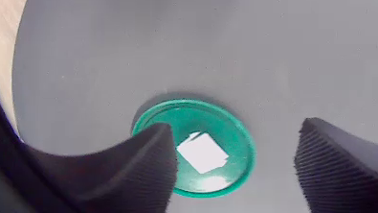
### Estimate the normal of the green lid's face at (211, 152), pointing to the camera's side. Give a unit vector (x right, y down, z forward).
x=-0.02, y=0.05, z=-1.00

